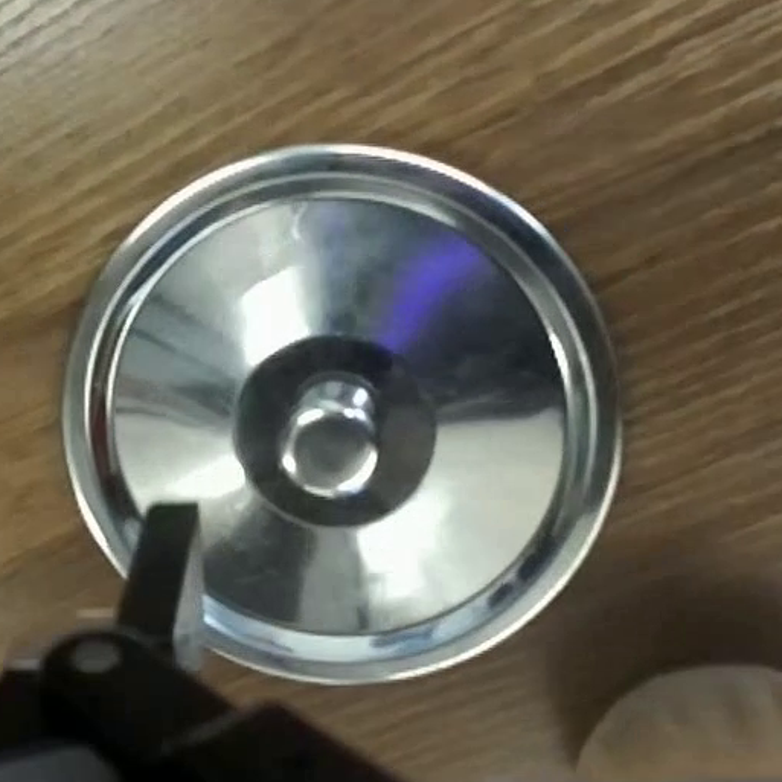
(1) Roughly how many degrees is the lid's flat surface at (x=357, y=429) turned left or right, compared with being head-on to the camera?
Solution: 6 deg left
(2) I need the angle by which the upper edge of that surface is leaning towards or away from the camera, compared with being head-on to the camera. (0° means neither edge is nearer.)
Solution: 17 deg towards
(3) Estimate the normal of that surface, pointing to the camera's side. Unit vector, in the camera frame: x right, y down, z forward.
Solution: [-0.07, 0.26, -0.96]
